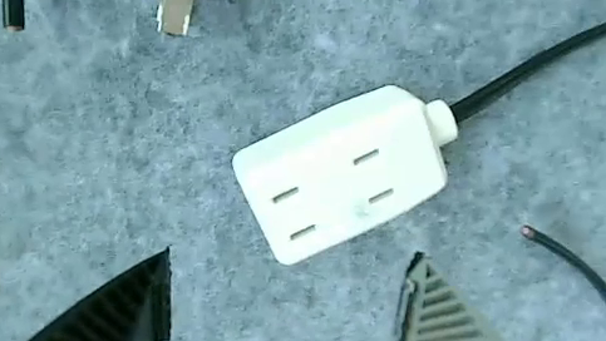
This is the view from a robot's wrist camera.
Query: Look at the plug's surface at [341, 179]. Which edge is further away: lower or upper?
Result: lower
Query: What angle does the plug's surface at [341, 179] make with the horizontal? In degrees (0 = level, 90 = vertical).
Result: 3 degrees
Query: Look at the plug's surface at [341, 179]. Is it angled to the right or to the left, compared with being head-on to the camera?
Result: right
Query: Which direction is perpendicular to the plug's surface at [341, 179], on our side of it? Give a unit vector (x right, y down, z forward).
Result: x=0.19, y=0.35, z=-0.92
